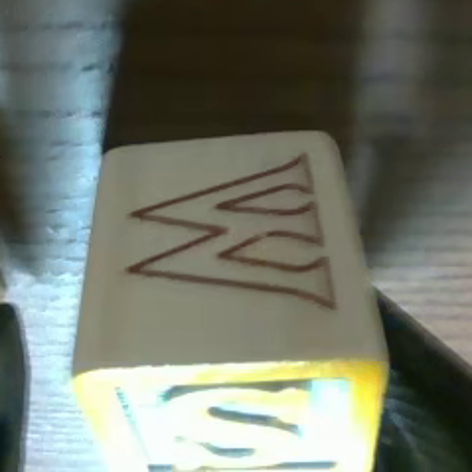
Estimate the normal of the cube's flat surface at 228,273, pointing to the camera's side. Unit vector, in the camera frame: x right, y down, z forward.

(-0.04, -0.58, -0.82)

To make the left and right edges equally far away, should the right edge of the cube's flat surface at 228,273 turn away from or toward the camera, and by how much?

Turn it 3 degrees away from the camera.

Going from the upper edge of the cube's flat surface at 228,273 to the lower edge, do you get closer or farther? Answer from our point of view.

Closer.

